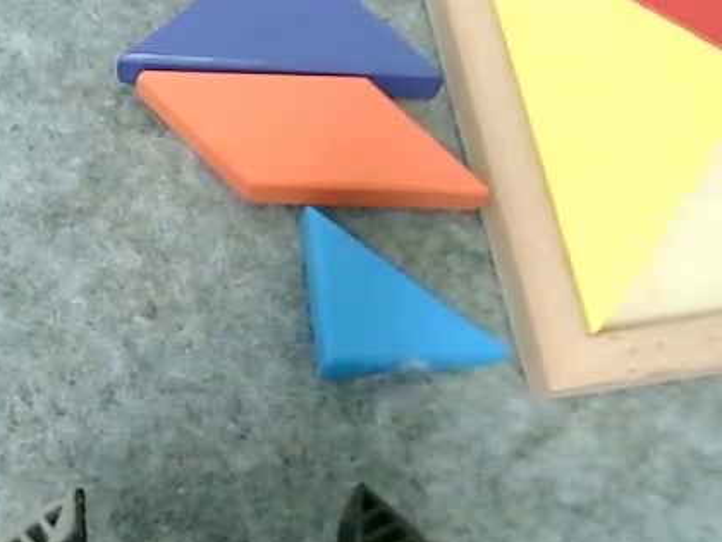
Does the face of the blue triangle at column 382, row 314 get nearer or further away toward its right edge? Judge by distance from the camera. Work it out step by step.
Normal (right, down, forward): [0.16, -0.43, -0.89]
Result: Further away.
